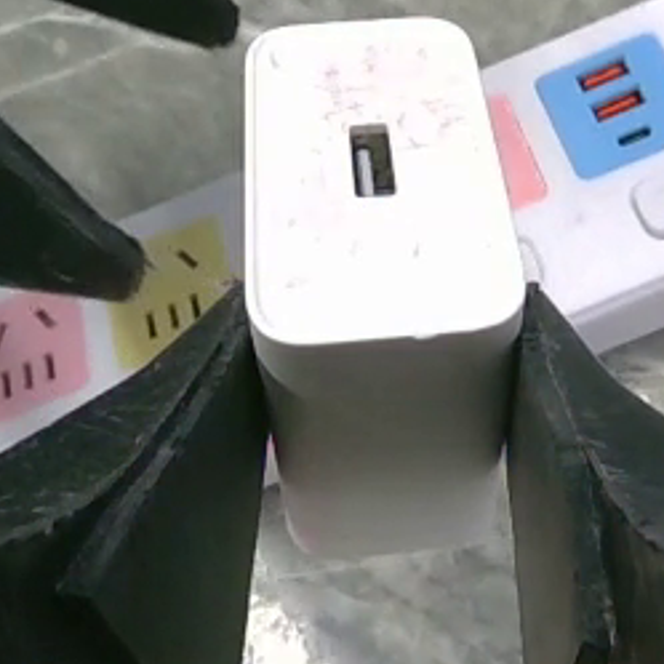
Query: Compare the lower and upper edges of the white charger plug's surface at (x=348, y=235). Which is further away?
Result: the upper edge
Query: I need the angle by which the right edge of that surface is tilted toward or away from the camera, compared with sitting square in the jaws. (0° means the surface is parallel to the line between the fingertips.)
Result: away from the camera by 1 degree
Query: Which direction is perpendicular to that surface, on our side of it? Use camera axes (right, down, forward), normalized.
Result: (-0.05, -0.56, -0.83)
